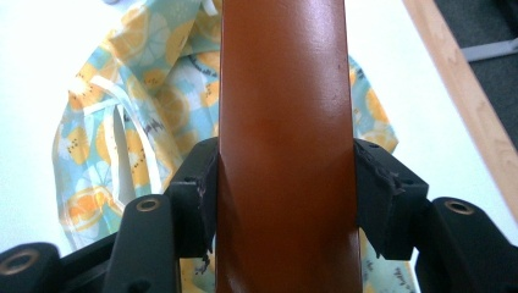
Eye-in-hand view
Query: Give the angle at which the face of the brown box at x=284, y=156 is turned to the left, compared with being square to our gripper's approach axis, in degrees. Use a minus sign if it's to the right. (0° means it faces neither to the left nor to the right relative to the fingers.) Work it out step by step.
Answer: Normal (right, down, forward): [0.03, -0.17, -0.99]
Fingers: [-0.01, -0.30, 0.96]
Result: -1
